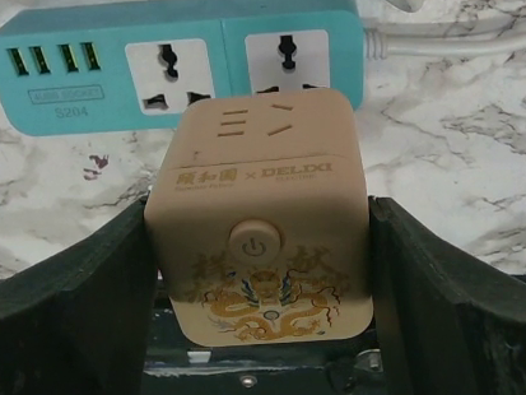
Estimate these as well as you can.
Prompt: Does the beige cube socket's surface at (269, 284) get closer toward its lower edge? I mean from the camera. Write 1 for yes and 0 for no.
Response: 0

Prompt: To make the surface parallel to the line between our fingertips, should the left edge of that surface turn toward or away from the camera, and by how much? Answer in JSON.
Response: {"turn": "none", "degrees": 0}

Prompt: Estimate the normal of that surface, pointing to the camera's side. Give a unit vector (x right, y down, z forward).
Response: (-0.05, 0.57, -0.82)

